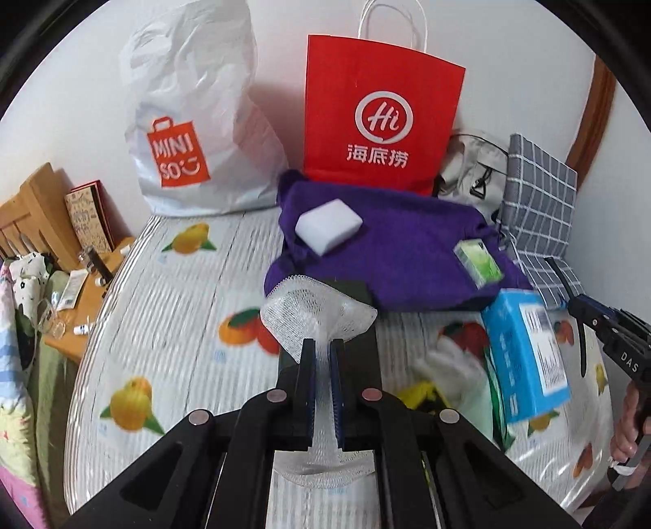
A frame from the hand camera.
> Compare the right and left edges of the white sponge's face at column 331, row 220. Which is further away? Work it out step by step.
Normal (right, down, forward): x=0.31, y=-0.47, z=-0.83
Result: right
